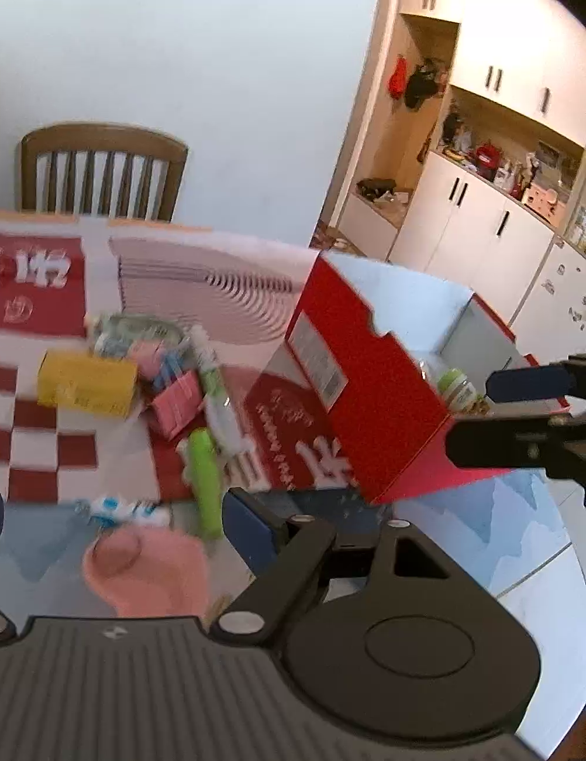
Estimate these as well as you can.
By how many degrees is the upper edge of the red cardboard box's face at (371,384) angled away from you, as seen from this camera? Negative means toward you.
1
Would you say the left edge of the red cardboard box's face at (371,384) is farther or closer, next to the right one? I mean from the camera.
farther
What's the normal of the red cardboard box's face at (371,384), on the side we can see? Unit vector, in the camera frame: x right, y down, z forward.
(-0.84, -0.01, -0.55)
